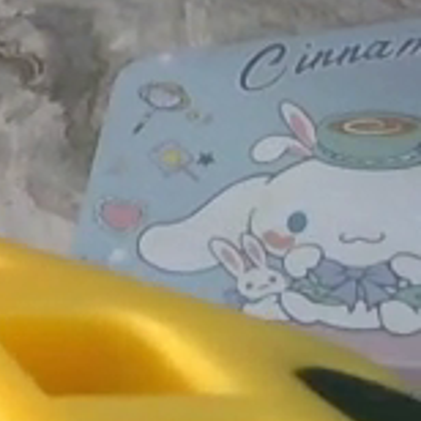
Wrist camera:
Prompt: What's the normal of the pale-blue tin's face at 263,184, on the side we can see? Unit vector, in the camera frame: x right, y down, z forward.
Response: (-0.39, -0.59, -0.71)

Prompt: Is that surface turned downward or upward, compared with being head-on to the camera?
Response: Upward.

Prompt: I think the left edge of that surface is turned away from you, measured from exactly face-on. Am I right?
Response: Yes.

